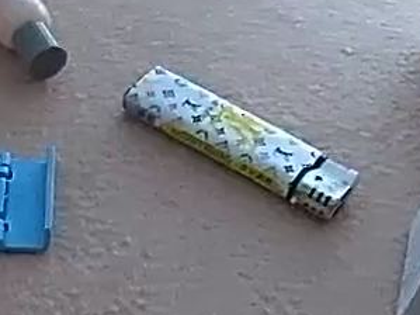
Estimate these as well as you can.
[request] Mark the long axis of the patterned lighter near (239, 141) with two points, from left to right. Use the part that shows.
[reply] (130, 84) and (347, 201)
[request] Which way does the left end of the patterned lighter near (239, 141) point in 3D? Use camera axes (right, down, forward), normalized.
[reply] [-0.85, -0.47, 0.23]
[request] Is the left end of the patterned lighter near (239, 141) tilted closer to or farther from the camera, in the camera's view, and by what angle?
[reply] Farther by 12 degrees.
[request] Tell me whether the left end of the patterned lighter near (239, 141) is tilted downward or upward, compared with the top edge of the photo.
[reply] Up.
